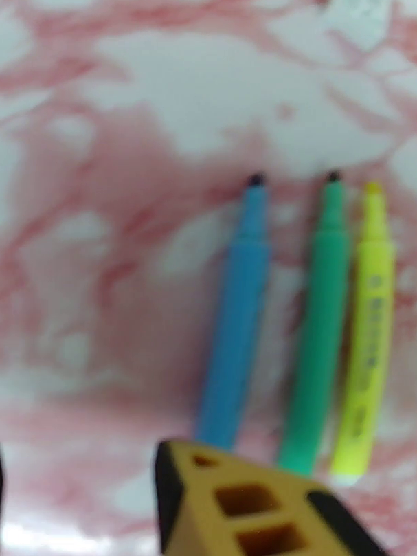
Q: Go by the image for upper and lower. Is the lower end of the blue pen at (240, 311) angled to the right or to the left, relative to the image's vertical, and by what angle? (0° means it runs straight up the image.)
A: 10 degrees left
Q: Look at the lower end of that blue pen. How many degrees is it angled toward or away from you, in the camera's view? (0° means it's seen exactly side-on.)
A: 3 degrees toward
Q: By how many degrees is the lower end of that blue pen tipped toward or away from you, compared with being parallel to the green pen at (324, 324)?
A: 1 degree away
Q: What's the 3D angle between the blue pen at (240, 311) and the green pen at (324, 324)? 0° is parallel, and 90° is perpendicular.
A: 3 degrees
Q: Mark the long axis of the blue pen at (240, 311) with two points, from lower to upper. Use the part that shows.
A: (209, 445) and (259, 174)
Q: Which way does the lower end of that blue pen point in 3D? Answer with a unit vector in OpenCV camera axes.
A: x=-0.17, y=0.98, z=-0.10
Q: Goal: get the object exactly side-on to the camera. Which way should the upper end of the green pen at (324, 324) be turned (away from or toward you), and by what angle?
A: turn it 3 degrees toward me
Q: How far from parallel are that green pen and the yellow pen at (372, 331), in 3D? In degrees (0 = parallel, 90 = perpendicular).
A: 3 degrees
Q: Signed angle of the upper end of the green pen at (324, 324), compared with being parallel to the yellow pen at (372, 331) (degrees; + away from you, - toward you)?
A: 2
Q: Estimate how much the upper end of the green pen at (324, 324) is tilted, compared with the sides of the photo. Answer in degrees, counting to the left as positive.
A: -7
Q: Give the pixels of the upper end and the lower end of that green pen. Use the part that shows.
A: (333, 171) and (294, 474)
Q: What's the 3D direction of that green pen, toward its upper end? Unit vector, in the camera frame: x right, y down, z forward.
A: x=0.13, y=-0.98, z=0.12
